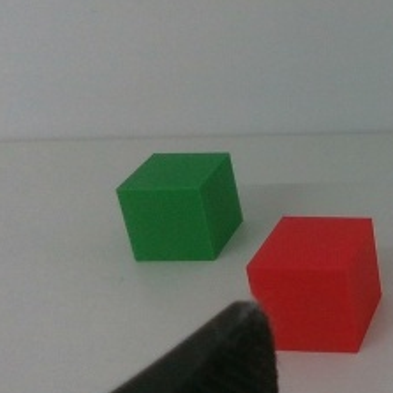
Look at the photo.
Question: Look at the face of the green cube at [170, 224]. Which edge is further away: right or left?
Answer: Left

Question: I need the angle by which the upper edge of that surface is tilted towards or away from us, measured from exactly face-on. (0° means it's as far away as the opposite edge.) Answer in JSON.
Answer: {"direction": "towards", "degrees": 31}

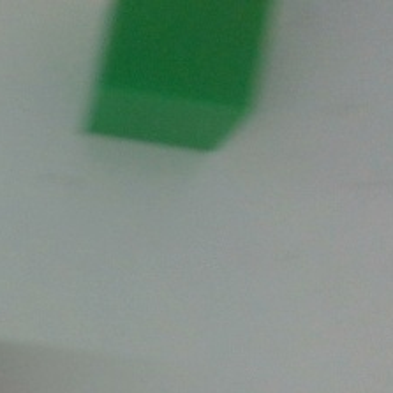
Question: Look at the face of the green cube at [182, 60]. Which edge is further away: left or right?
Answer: Right

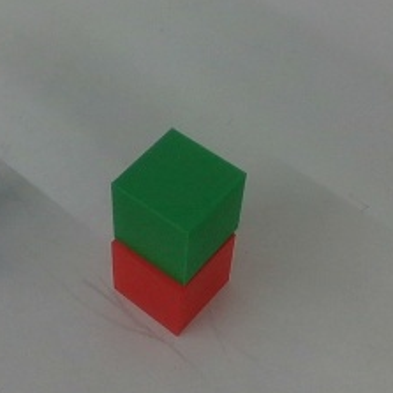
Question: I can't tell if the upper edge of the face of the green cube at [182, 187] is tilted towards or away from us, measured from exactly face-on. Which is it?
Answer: Away

